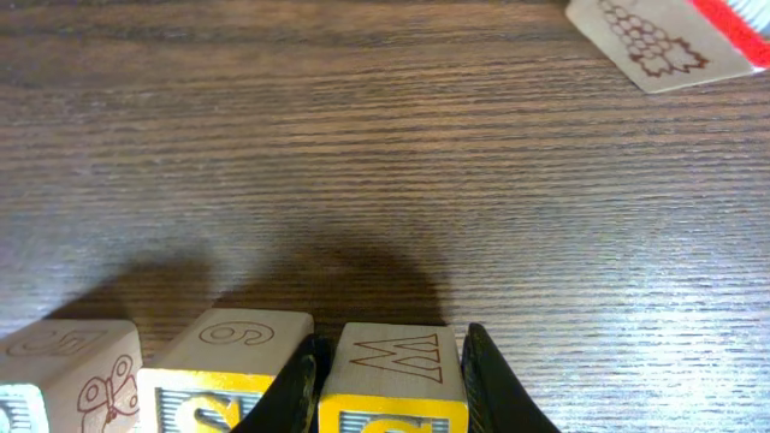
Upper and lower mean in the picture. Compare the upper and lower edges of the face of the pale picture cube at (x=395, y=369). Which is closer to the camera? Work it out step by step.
Normal (right, down, forward): x=0.02, y=-0.98, z=-0.22
Result: Lower.
